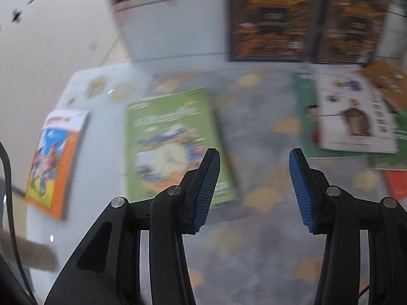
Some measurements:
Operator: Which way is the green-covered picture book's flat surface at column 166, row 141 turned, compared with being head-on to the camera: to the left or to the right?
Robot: left
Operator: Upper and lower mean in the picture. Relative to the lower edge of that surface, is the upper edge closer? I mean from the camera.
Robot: no
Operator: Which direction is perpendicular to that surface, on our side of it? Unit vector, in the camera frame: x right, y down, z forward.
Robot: x=-0.13, y=-0.42, z=-0.90
